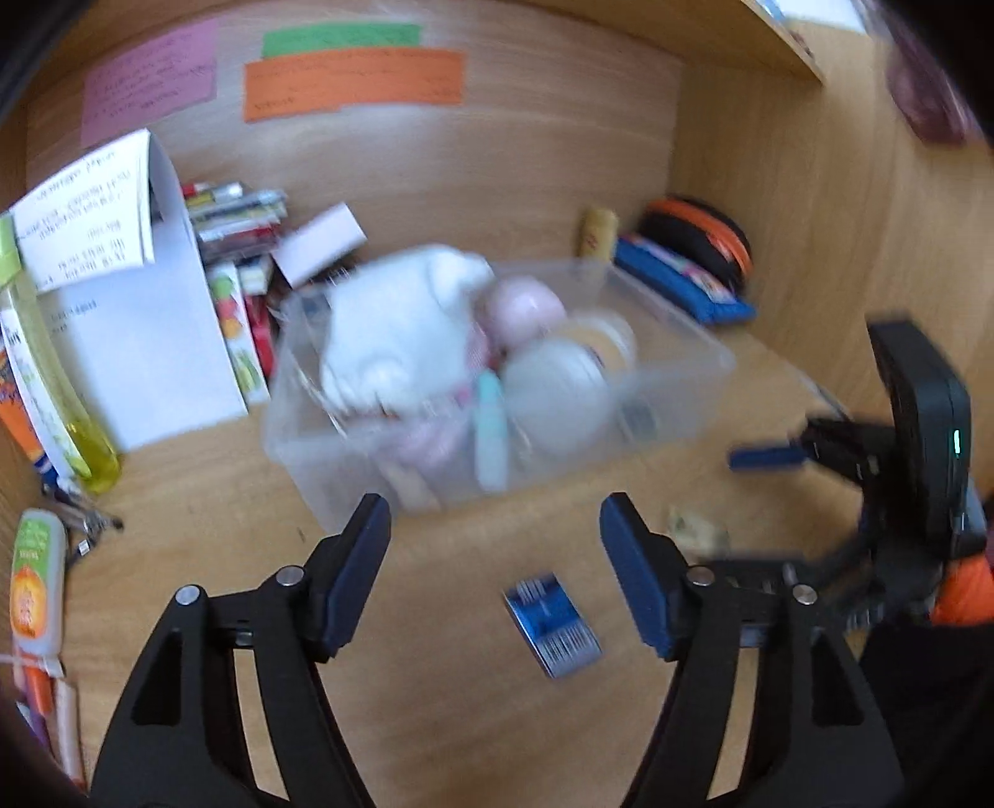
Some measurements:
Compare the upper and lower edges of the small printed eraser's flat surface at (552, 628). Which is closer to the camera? lower
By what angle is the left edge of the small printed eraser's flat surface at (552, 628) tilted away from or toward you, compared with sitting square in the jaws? toward by 2°
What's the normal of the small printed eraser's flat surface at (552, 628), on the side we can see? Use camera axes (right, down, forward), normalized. [0.06, -0.78, -0.63]
